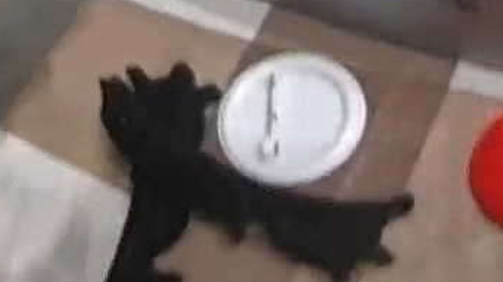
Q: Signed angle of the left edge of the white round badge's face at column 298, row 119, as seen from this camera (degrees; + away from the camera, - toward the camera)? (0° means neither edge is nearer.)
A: 19
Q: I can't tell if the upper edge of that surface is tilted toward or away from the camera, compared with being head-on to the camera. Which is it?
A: Away from the camera.
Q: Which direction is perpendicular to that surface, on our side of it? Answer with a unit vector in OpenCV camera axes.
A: (-0.33, -0.41, -0.85)
